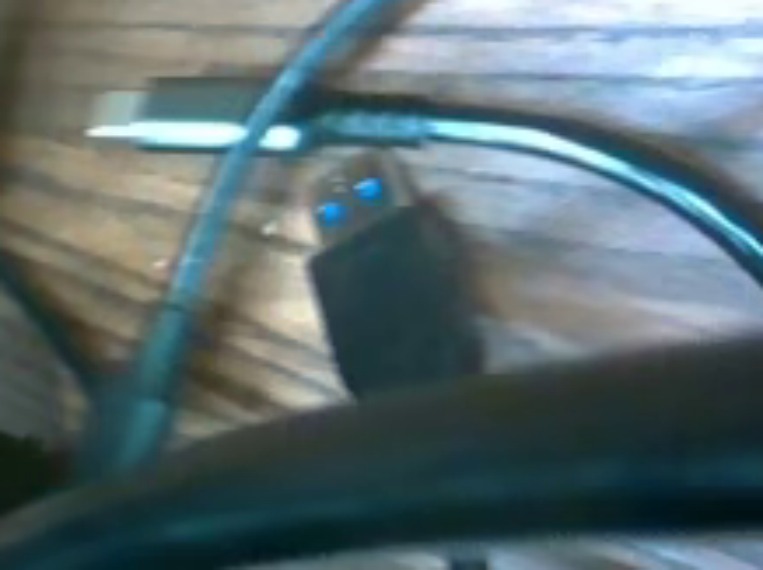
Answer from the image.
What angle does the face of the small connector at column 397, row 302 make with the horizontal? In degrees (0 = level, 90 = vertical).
3°.
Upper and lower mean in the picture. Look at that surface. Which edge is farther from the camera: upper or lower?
The lower edge.
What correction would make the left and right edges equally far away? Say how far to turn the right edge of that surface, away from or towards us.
Turn it away from us by 18°.
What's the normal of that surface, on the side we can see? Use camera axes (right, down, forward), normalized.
[-0.31, 0.13, -0.94]
